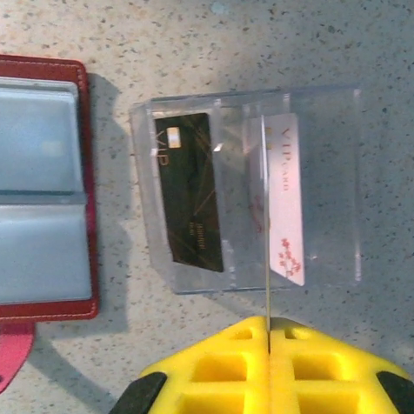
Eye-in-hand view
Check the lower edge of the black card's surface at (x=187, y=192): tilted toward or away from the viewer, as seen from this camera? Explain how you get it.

Normal (right, down, forward): x=-0.66, y=0.19, z=-0.73
Result: away from the viewer

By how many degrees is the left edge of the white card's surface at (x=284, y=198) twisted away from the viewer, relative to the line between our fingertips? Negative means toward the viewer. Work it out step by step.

Normal (right, down, forward): x=-0.90, y=0.15, z=-0.41
Line between the fingertips: x=0.98, y=-0.01, z=-0.18
Result: 54

